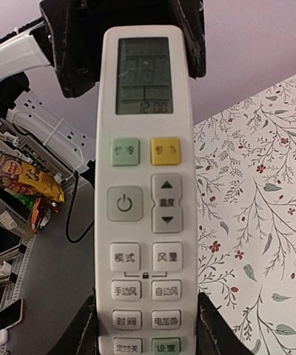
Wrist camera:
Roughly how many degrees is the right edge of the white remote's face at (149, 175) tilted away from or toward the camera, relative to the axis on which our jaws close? 1 deg toward
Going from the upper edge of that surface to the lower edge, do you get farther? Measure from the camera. Nope
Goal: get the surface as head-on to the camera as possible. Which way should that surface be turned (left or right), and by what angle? 0 deg
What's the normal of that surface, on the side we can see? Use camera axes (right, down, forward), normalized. x=-0.01, y=-0.16, z=-0.99
